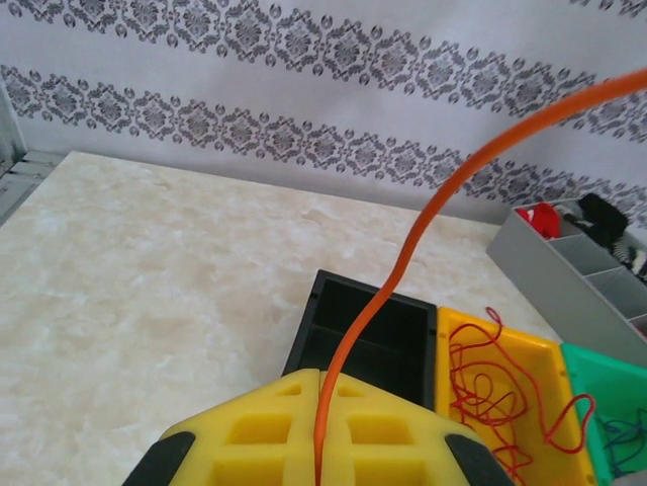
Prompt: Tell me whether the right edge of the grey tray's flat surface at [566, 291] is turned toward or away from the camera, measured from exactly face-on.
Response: Toward

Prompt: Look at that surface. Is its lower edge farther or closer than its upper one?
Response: Farther

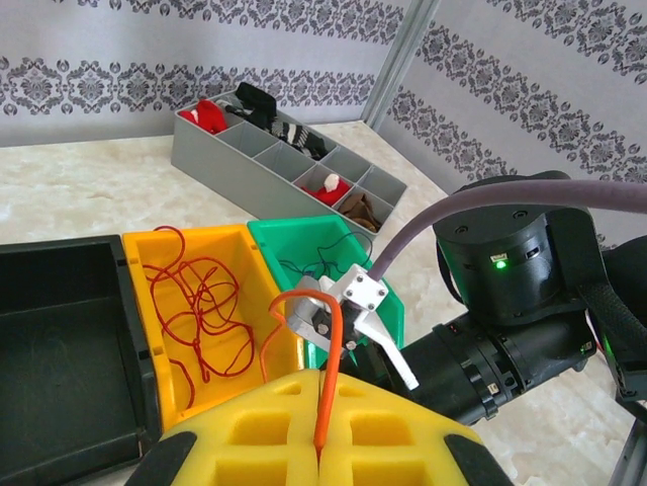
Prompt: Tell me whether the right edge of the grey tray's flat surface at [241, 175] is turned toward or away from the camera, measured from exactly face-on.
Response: Toward

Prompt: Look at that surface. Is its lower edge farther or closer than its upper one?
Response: Farther

